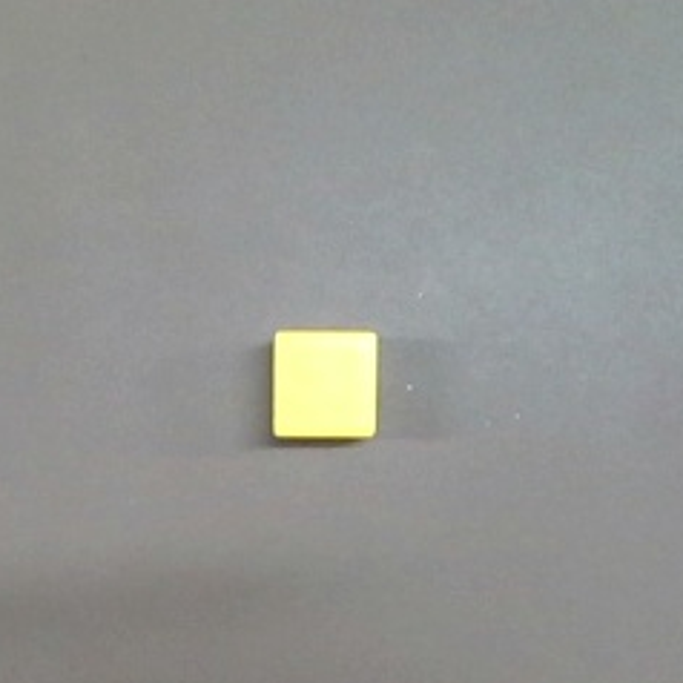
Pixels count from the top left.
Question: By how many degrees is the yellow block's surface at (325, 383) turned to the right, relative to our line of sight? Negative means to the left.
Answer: -1

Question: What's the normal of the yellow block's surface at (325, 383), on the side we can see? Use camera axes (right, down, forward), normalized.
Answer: x=0.00, y=-0.02, z=-1.00

